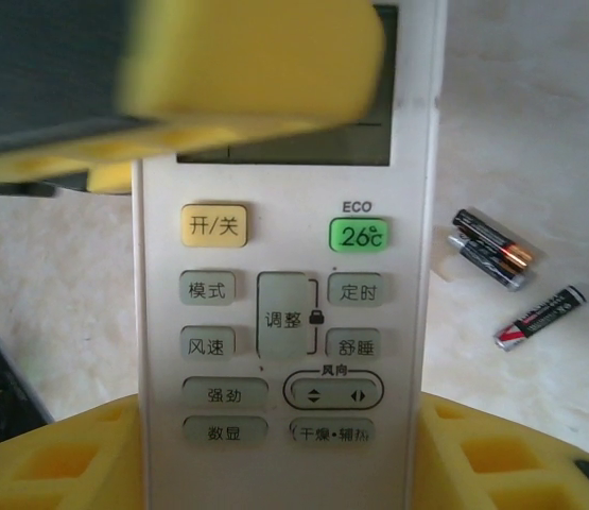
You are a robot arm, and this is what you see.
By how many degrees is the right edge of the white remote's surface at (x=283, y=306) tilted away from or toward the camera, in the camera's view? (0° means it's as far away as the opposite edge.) 0°
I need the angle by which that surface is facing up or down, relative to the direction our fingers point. up by 19°
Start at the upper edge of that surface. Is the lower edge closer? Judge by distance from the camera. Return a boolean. false
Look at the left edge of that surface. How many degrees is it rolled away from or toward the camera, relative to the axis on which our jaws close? away by 3°
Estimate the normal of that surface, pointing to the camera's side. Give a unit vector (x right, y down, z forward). (0.03, 0.10, -0.99)
